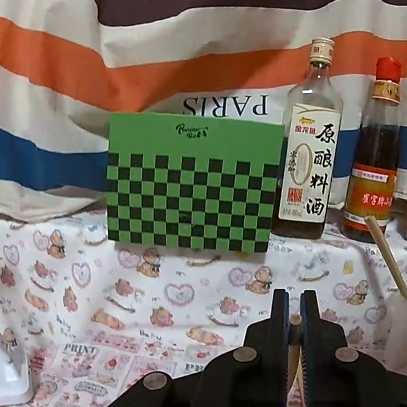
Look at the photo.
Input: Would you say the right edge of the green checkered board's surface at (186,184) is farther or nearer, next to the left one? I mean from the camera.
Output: Nearer.
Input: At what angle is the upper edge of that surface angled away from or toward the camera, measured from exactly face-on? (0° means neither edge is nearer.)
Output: 11 degrees toward.
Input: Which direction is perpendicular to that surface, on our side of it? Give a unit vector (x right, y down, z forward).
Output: x=-0.08, y=0.25, z=-0.97
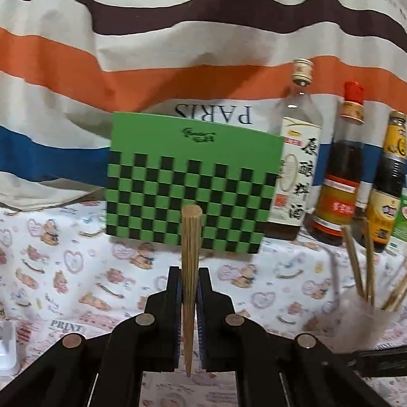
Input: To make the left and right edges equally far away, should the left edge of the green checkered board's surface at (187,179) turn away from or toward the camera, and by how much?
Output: 0 degrees.
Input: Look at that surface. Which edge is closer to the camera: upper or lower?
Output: Upper.
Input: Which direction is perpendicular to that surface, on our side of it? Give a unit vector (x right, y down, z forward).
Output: x=0.06, y=0.29, z=-0.96
